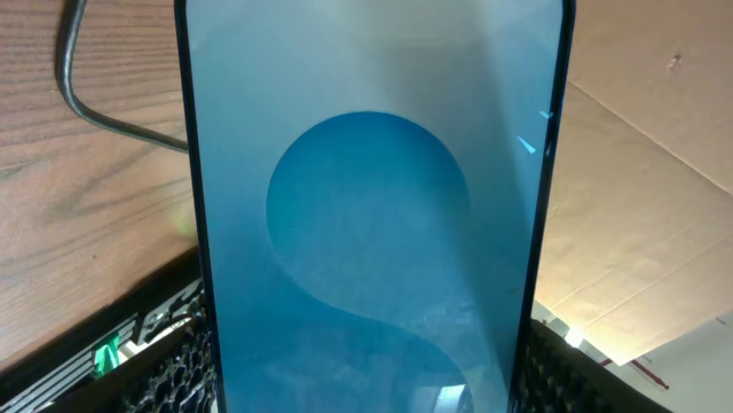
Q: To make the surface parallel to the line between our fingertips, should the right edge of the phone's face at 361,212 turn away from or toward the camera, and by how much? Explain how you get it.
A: Normal (right, down, forward): [0.00, 0.24, -0.97]
Line between the fingertips: [1.00, 0.01, -0.01]
Result: 0°
